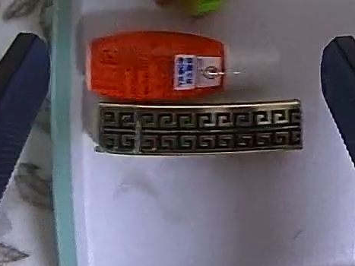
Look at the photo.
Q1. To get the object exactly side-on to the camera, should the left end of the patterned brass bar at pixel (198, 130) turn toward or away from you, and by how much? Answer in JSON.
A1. {"turn": "away", "degrees": 6}

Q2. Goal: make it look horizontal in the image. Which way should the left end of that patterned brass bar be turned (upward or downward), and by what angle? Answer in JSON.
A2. {"turn": "up", "degrees": 2}

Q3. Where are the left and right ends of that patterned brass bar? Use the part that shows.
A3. (93, 130) and (302, 124)

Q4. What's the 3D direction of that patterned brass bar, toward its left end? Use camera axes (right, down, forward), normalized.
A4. [-1.00, 0.02, -0.06]

